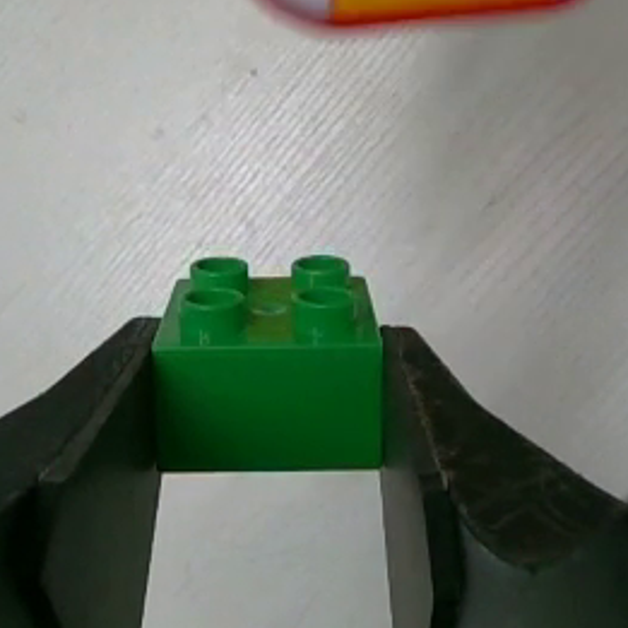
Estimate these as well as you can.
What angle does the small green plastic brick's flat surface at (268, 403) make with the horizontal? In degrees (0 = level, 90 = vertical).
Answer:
23 degrees.
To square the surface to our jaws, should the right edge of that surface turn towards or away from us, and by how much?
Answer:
Turn it 1 degree towards us.
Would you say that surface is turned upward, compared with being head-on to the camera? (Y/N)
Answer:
N
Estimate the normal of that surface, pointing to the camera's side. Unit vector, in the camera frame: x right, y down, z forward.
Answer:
(0.02, 0.32, -0.95)
